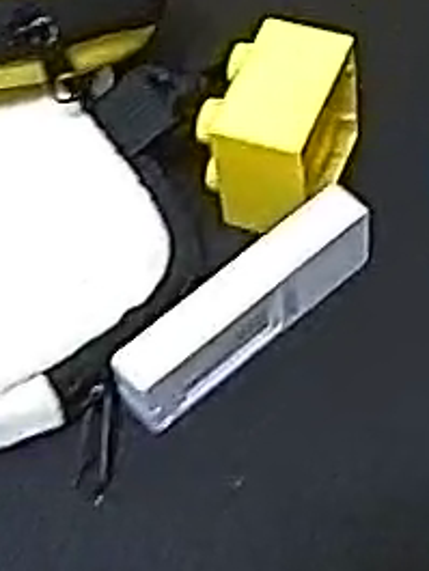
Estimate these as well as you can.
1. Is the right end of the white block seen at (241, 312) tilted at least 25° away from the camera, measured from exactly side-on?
nope
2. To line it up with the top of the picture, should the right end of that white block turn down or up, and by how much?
turn it 39° down
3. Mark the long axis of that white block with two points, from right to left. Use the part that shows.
(366, 211) and (115, 411)
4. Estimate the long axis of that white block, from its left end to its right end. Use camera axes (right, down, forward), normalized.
[0.76, -0.60, 0.24]
